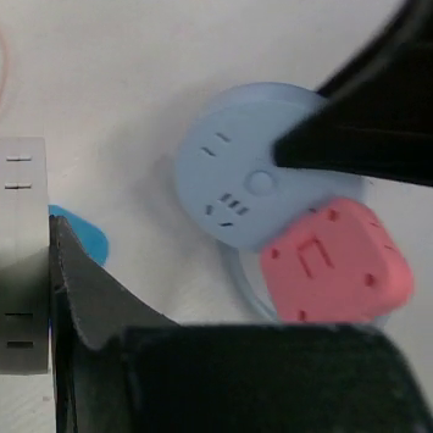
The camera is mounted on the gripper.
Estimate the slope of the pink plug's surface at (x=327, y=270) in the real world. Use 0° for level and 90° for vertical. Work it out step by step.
Normal (right, down, forward): (-0.71, -0.18, -0.68)
Up: (0.51, -0.19, -0.84)
Result: 76 deg
